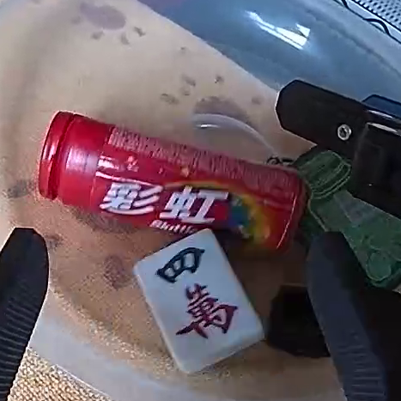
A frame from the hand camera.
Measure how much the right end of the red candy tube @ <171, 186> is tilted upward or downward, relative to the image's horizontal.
12° downward.
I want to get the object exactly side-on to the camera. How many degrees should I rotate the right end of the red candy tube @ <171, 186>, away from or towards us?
Turn it 8° towards us.
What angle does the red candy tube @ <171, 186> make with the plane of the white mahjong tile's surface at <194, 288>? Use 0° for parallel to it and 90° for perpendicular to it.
15°.
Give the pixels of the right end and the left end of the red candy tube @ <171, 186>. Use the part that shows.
<303, 213> and <39, 155>
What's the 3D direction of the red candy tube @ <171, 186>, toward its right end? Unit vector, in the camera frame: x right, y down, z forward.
x=0.96, y=0.20, z=0.19
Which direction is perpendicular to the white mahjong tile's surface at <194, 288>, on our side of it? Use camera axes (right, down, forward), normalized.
x=0.01, y=-0.50, z=-0.87
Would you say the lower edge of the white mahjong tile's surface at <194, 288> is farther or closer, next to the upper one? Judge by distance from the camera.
Closer.
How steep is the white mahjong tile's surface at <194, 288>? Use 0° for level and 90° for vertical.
16°.
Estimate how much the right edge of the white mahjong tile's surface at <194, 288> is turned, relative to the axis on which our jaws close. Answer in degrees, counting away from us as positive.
-3
